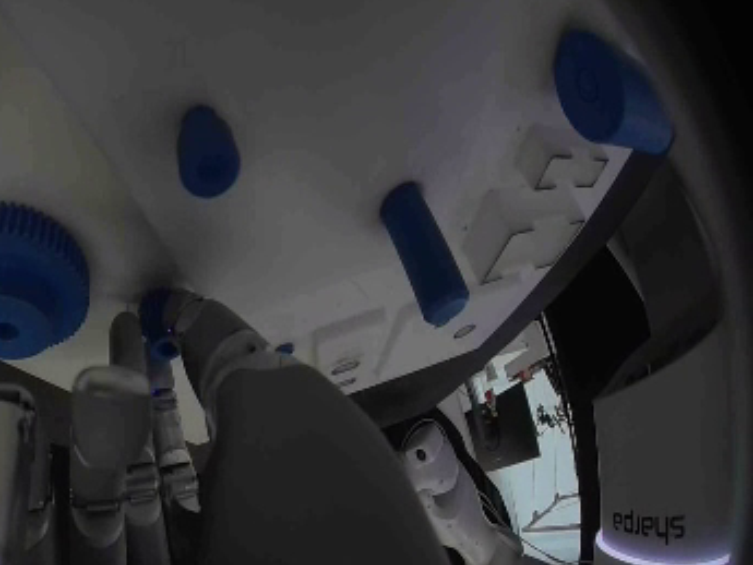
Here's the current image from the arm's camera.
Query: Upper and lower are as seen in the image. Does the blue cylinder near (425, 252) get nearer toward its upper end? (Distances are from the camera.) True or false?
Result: false
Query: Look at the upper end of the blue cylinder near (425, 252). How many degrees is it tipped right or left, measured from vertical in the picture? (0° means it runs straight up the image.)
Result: left by 25 degrees
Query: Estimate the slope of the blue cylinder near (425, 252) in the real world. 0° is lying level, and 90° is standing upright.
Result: 87 degrees
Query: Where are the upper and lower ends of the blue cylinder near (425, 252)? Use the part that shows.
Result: (392, 189) and (453, 319)
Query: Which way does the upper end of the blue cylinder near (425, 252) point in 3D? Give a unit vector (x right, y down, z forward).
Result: x=-0.41, y=-0.82, z=0.40
